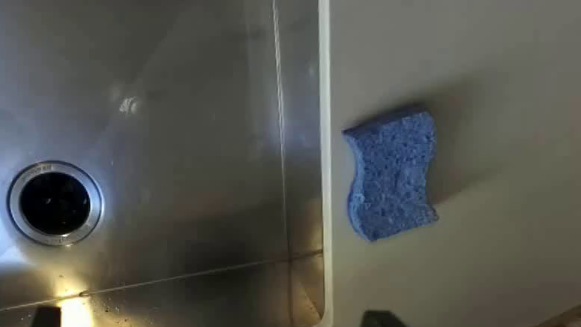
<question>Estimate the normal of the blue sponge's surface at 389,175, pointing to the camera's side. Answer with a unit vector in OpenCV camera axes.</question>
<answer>(0.27, 0.34, -0.90)</answer>
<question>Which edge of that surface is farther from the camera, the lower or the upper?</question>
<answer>The lower edge.</answer>
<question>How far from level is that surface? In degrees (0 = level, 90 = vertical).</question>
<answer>3°.</answer>
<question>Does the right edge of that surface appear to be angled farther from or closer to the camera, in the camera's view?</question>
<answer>Farther from the camera.</answer>
